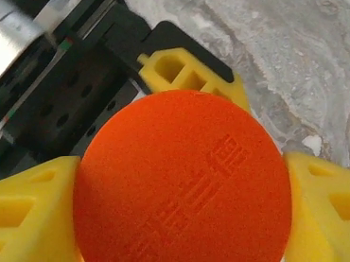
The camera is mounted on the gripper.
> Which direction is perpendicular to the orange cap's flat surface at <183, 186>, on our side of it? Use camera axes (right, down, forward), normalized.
x=0.01, y=-0.11, z=-0.99
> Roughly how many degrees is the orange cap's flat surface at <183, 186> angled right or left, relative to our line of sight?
right by 2 degrees
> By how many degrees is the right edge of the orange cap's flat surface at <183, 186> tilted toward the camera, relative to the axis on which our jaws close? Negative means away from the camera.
-2
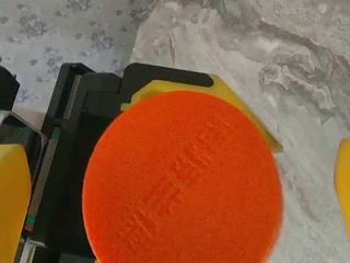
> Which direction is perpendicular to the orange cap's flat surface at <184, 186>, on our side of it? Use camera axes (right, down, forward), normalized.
x=-0.01, y=-0.19, z=-0.98
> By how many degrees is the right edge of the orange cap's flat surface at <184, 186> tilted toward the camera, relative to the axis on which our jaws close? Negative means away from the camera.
0
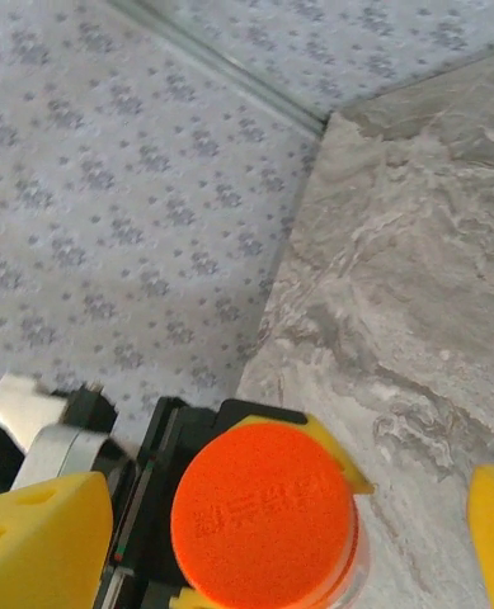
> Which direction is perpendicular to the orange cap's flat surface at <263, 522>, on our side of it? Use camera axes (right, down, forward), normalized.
x=-0.20, y=-0.50, z=-0.84
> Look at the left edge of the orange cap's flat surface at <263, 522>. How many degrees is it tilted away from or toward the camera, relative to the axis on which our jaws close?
away by 7 degrees
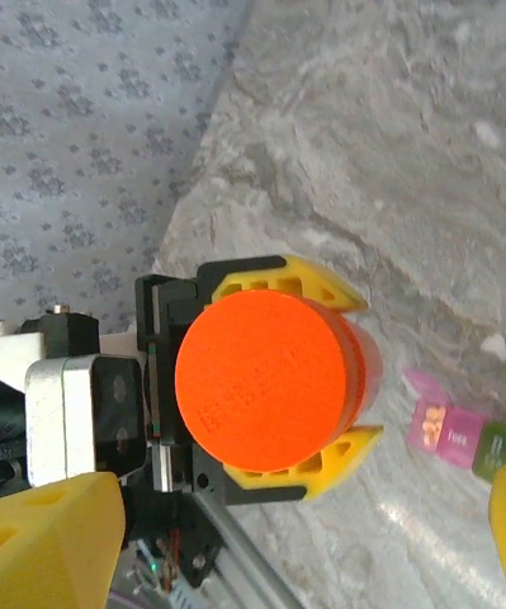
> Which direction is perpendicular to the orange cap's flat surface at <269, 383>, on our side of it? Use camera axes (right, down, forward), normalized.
x=-0.28, y=-0.04, z=-0.96
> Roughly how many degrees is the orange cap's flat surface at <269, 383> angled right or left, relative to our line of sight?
left by 15 degrees
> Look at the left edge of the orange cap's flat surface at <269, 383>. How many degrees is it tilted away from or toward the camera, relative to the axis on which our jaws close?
away by 10 degrees
